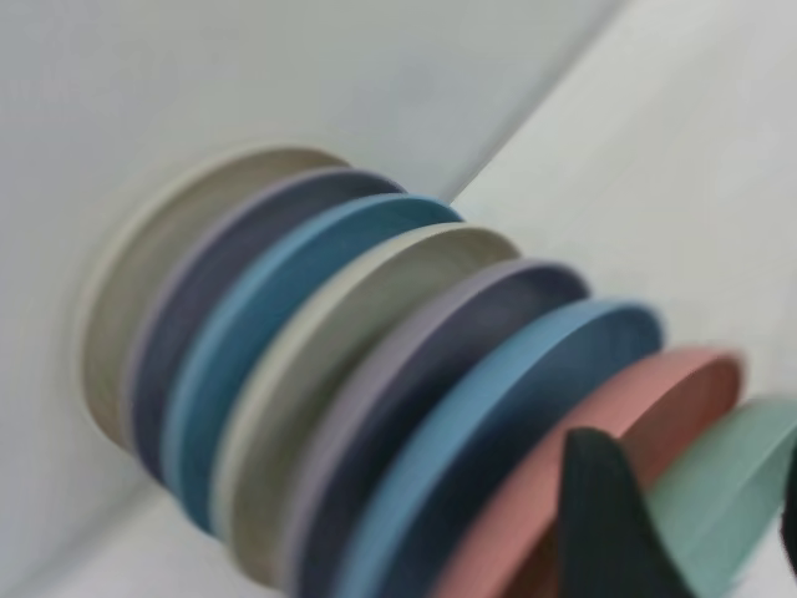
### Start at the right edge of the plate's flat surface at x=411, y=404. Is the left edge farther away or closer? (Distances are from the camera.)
closer

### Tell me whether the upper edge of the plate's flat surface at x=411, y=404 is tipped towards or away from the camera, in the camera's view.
towards the camera

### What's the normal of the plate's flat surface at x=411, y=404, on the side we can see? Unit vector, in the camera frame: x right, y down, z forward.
[0.62, 0.45, -0.65]

